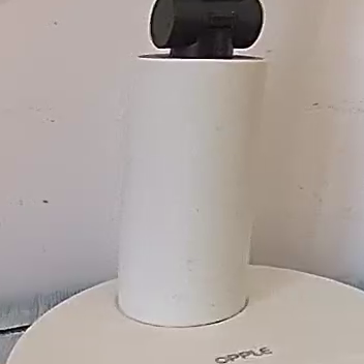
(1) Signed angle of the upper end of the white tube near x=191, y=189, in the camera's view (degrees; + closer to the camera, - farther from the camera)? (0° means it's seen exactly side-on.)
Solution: 17
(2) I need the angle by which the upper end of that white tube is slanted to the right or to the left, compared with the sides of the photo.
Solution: To the right by 4 degrees.
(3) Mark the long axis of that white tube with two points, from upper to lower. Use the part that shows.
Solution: x=205, y=54 and x=183, y=327
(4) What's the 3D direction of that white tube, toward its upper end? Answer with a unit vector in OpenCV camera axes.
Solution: (0.03, -0.96, -0.27)
